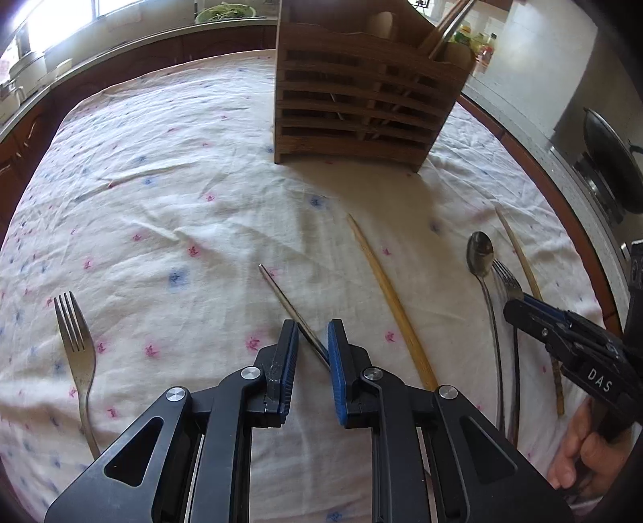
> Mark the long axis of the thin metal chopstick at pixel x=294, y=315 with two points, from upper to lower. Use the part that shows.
x=259, y=264 and x=331, y=364
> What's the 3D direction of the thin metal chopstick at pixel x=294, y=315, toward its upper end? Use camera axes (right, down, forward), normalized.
x=-0.60, y=-0.74, z=0.30
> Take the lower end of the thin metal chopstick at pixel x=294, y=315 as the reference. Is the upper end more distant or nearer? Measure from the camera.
More distant.
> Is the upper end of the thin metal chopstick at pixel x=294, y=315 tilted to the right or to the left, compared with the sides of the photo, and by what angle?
Left by 36 deg.
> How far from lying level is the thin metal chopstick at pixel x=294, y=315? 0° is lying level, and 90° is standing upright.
0 deg.
